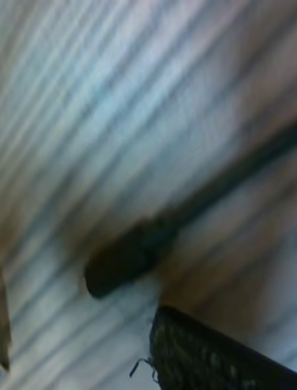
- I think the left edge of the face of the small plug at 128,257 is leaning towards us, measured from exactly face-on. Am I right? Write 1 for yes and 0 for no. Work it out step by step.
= Normal (right, down, forward): [-0.08, 0.24, -0.97]
Result: 0
